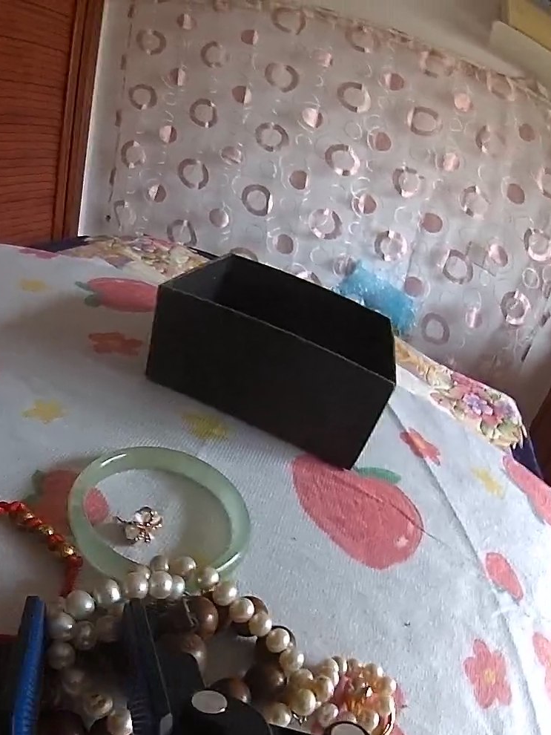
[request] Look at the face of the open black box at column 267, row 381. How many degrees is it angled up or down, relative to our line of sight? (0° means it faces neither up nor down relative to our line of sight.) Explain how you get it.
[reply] Normal (right, down, forward): [-0.22, 0.36, -0.90]
Result: 24° down
